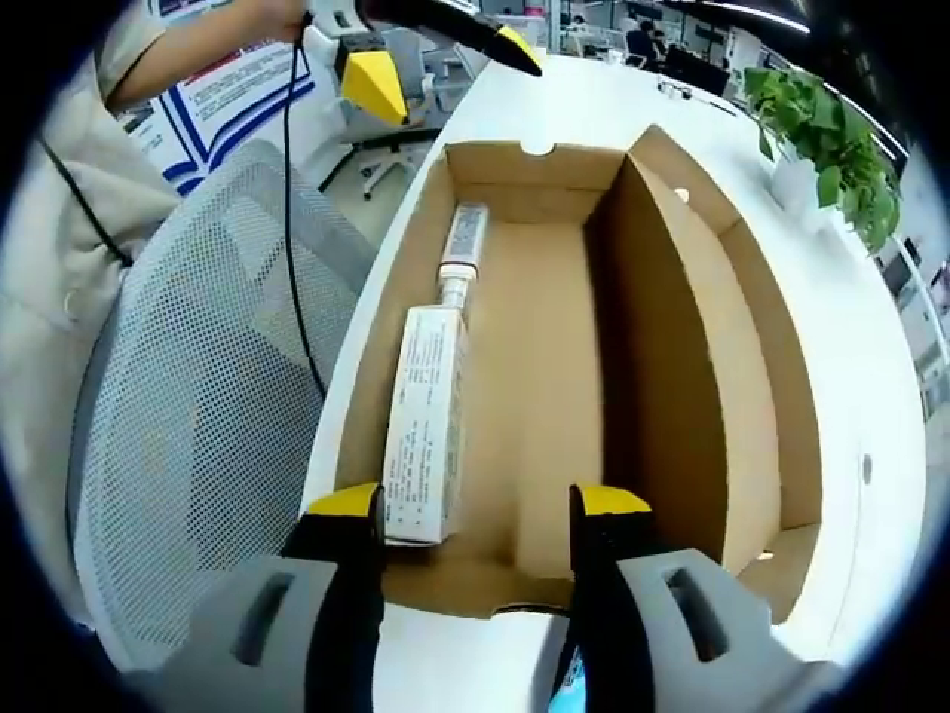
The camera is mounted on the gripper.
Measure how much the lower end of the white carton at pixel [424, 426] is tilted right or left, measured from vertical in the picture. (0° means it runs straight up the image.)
5 degrees left
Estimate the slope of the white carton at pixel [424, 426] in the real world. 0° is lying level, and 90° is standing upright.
3 degrees
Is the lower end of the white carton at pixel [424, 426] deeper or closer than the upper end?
Closer
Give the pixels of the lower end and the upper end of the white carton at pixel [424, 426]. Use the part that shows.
[416, 545] and [437, 306]
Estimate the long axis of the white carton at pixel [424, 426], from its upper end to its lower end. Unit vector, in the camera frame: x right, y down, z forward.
(-0.05, 0.91, -0.40)
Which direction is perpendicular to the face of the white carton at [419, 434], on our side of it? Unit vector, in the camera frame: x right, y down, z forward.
(-0.04, -0.42, -0.91)
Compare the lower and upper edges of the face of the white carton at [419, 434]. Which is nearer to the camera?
The lower edge
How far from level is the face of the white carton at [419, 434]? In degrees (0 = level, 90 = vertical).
4 degrees
